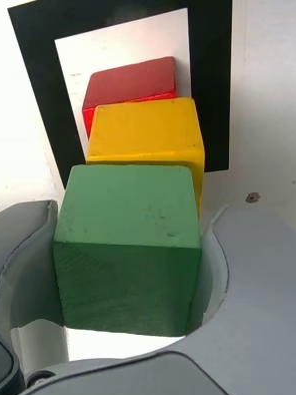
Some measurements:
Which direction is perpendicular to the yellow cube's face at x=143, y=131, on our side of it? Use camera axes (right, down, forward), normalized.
x=-0.03, y=-0.76, z=-0.65
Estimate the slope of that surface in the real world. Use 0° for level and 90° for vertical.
88 degrees
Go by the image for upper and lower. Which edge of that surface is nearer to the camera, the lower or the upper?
the lower edge
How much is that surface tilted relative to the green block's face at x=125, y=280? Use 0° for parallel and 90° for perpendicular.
79 degrees
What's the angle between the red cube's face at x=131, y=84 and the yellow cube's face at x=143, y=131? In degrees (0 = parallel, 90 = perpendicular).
5 degrees
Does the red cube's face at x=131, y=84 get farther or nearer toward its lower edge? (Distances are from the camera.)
nearer
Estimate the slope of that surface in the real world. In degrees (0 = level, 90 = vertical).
89 degrees
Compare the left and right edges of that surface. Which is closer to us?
the right edge
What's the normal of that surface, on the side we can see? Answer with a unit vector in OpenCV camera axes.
x=-0.11, y=-0.77, z=-0.63
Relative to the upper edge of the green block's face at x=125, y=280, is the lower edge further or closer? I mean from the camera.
further
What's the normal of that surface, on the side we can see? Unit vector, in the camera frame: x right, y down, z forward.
x=0.00, y=0.50, z=-0.87
